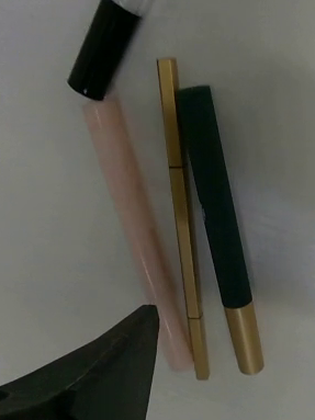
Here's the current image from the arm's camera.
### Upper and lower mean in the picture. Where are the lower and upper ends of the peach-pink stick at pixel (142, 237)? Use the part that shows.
(185, 369) and (98, 96)

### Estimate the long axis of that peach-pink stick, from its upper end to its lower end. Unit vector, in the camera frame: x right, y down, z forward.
x=0.26, y=0.92, z=0.29

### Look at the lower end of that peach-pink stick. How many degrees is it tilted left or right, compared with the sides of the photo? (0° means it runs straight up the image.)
18 degrees right

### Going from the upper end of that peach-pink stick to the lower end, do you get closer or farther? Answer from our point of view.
Farther

